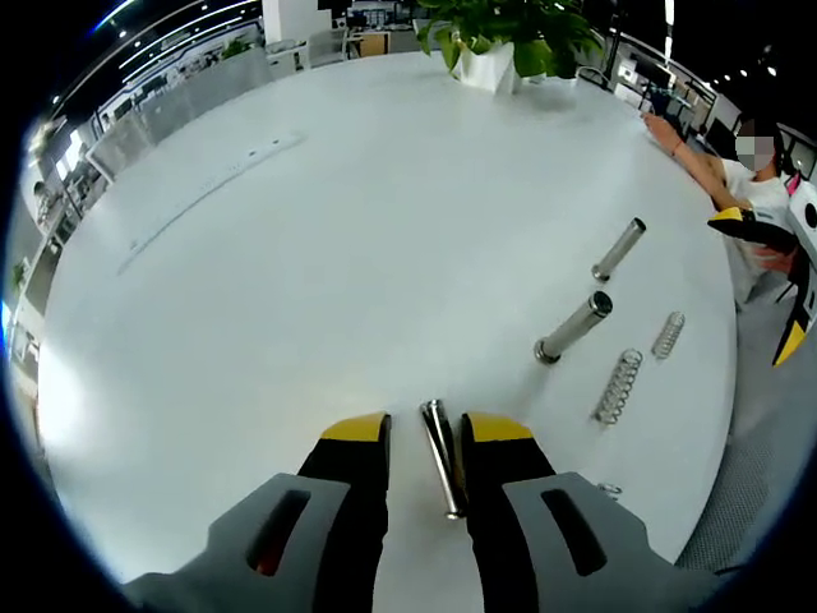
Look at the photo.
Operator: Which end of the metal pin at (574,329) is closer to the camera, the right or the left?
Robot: The right end
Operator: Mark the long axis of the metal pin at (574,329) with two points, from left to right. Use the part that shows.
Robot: (537,359) and (609,296)
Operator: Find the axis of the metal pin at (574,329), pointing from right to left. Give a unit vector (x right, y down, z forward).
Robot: x=0.00, y=0.49, z=0.87
